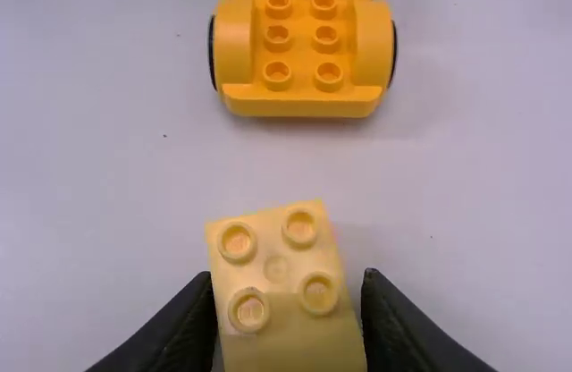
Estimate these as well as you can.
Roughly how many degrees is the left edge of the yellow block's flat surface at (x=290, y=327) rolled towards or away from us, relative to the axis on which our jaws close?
towards by 3°
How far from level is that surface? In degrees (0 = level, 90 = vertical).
11°
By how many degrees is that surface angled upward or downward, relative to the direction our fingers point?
up by 42°
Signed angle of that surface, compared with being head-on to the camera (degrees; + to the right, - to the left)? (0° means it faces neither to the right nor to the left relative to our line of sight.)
3
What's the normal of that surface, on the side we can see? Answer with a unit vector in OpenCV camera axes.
(0.04, -0.21, -0.98)
